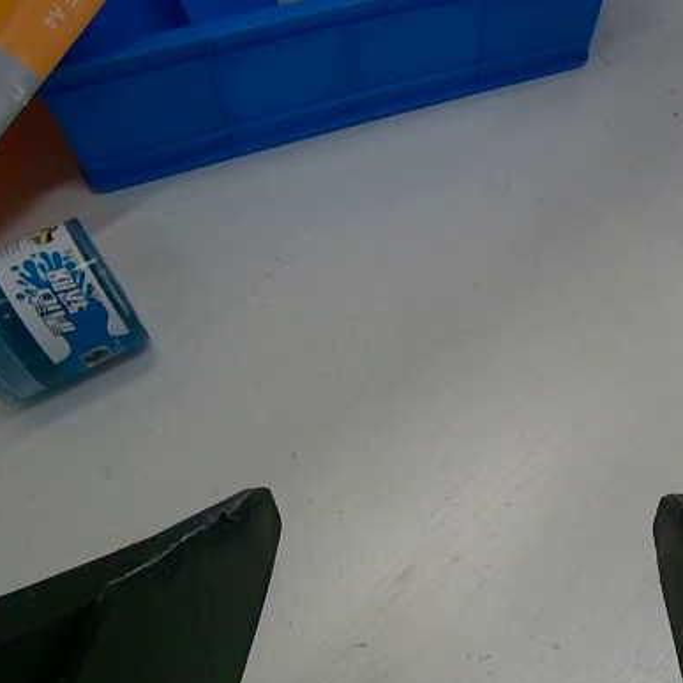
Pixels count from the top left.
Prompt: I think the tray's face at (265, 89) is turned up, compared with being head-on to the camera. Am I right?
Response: no

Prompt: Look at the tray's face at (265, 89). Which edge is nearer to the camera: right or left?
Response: the left edge

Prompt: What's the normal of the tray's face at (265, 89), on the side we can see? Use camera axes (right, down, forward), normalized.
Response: (0.36, 0.80, -0.48)

